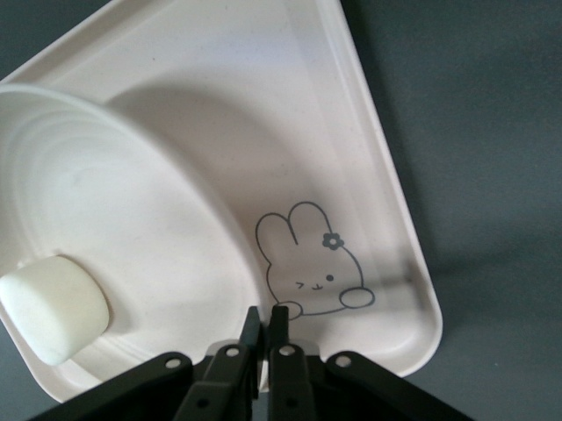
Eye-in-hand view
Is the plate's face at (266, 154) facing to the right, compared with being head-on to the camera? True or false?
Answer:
False.
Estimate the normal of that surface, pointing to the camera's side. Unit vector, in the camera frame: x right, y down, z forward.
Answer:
(-0.30, 0.27, -0.92)
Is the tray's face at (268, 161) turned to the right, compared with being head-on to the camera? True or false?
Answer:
False.
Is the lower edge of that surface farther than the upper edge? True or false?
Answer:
True.
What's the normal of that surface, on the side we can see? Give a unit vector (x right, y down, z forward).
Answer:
(-0.30, 0.27, -0.92)
